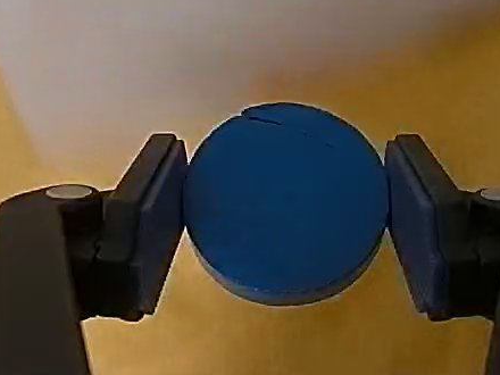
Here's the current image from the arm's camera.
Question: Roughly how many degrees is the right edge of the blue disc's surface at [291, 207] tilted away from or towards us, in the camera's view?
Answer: 0 degrees.

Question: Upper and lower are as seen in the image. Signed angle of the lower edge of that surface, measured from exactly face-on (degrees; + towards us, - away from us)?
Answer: 3

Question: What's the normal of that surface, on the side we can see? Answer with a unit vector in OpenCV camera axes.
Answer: (-0.05, -0.08, -1.00)

